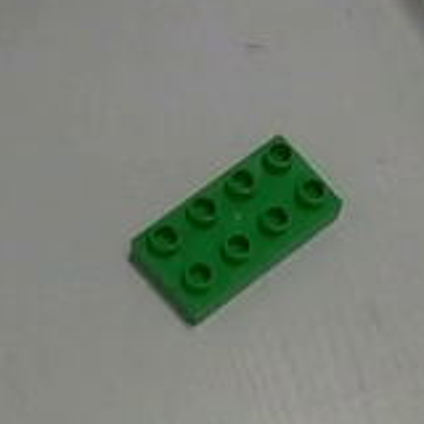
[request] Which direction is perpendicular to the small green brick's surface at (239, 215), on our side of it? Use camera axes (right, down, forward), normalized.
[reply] [0.07, -0.51, -0.85]
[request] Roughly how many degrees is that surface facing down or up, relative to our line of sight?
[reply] 31 deg up
